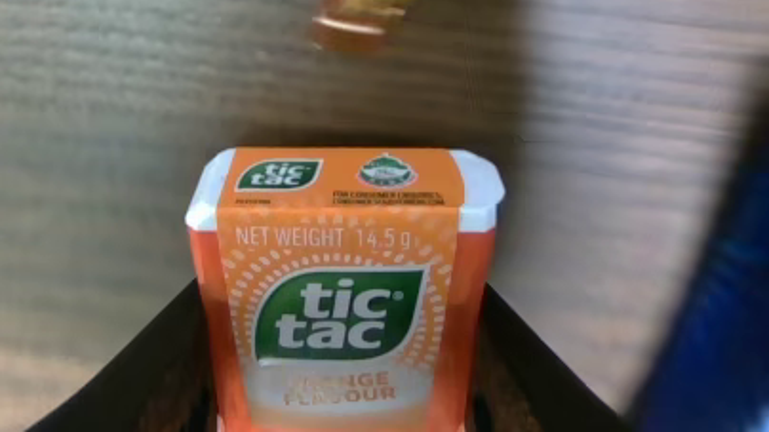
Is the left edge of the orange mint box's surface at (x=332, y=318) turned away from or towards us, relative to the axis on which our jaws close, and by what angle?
3 degrees towards.
